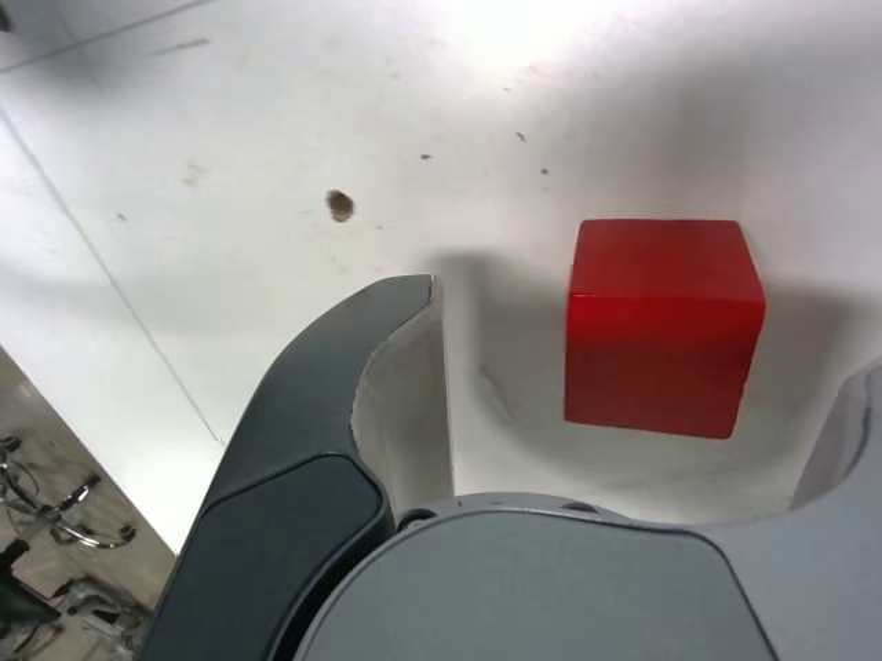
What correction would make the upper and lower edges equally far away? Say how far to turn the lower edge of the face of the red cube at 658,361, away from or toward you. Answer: turn it toward me by 36 degrees
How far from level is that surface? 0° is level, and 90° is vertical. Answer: 2 degrees
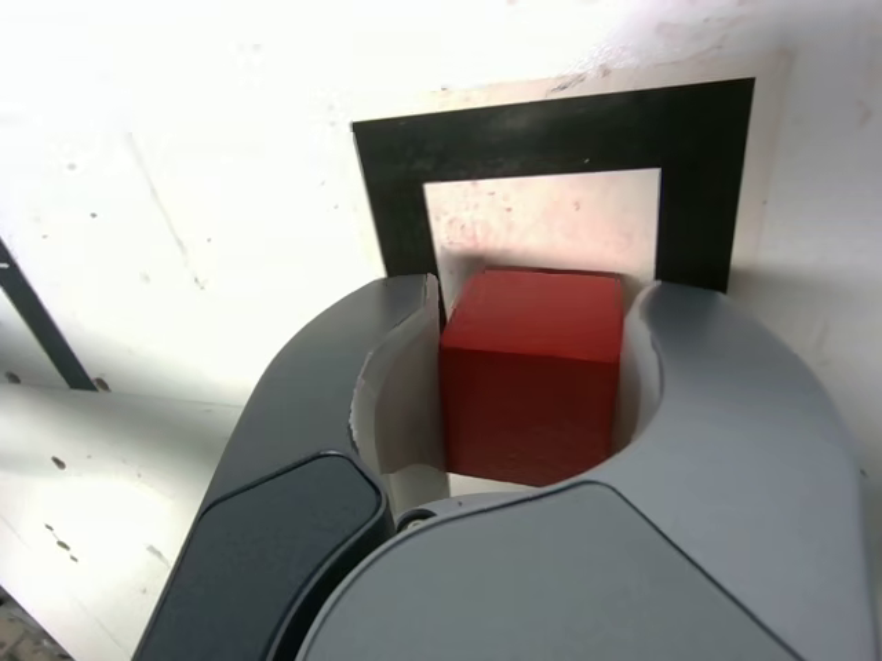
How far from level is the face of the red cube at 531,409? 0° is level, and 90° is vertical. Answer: 9 degrees
